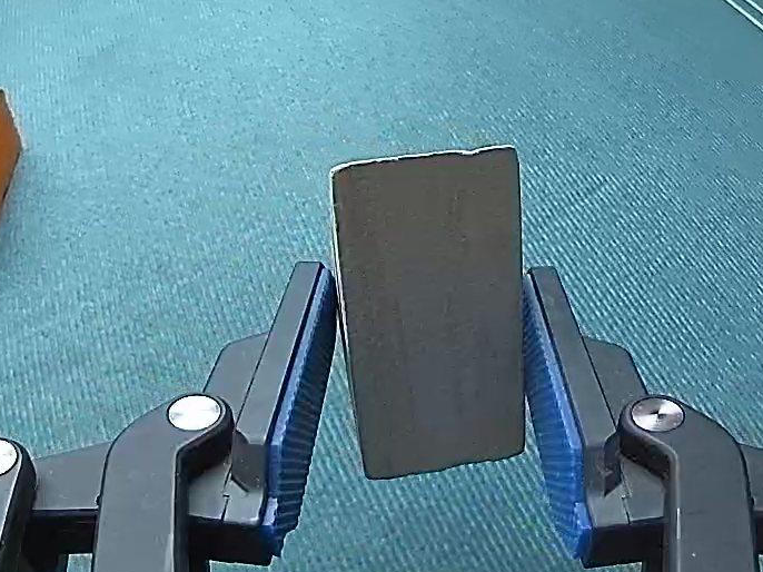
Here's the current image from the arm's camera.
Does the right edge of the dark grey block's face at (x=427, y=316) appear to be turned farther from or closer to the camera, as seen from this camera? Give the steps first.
Normal (right, down, forward): [0.09, 0.35, -0.93]
Result: Farther
